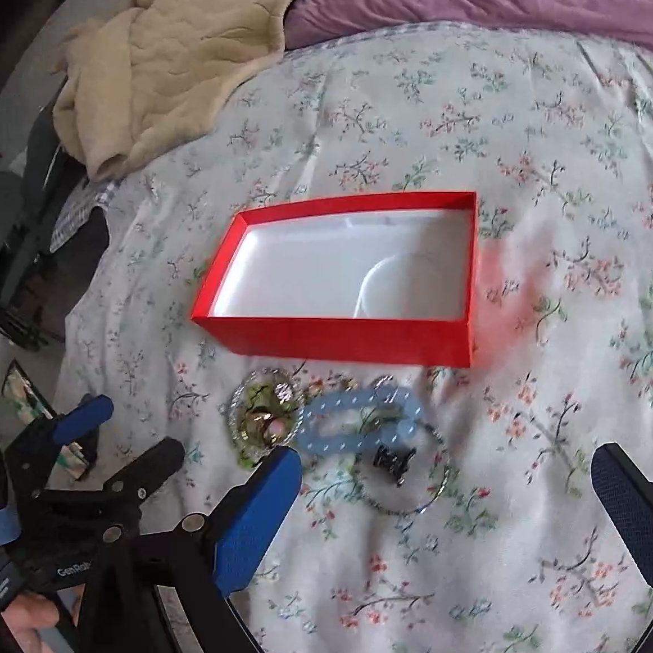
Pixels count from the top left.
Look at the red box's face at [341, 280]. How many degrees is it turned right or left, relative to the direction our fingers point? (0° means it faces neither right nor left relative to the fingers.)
6 deg left.
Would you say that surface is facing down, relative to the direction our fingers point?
Nope.
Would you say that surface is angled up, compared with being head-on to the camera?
Yep.
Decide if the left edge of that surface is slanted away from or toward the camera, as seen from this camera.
Away.
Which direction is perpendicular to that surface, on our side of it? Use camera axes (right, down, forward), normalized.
(-0.40, -0.37, -0.84)
